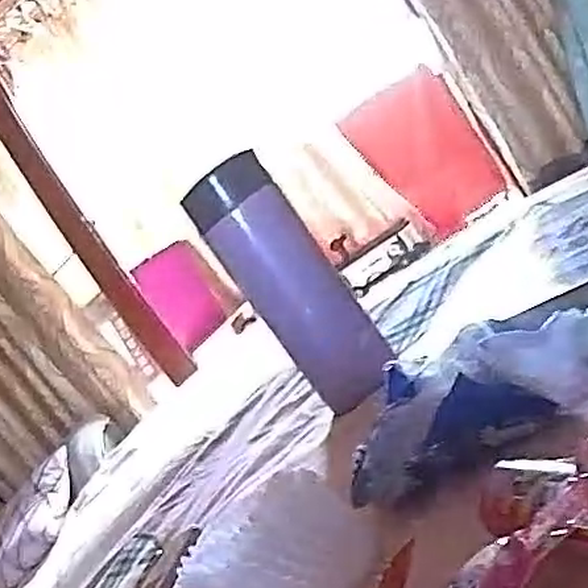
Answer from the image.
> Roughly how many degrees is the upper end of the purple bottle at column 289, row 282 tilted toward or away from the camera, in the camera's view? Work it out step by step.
Ends: upper column 213, row 169; lower column 371, row 394
Axis, lower to upper (right, down, forward): x=-0.60, y=-0.80, z=-0.06
Result: Toward by 3°.
